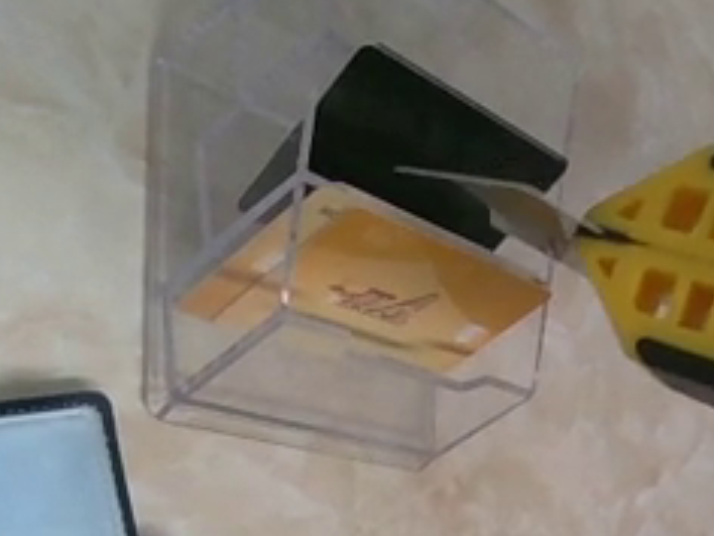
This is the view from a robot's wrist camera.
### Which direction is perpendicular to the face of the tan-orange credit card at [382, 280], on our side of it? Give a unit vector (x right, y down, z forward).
[0.24, 0.80, -0.54]

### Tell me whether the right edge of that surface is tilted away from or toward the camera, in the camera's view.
Away.

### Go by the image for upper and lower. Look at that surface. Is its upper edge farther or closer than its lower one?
Closer.

